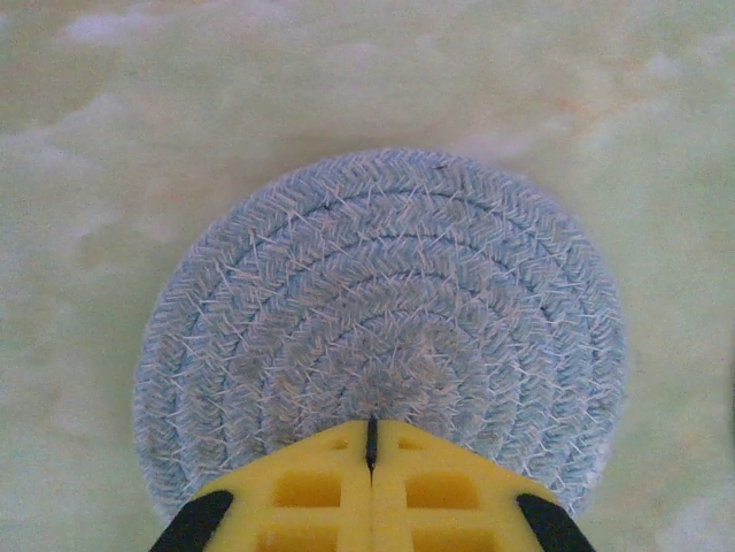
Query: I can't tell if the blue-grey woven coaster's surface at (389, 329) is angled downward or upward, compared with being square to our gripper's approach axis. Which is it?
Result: Upward.
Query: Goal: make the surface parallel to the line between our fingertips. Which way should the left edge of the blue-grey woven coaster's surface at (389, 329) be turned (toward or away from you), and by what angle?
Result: Turn it away from me by 8°.
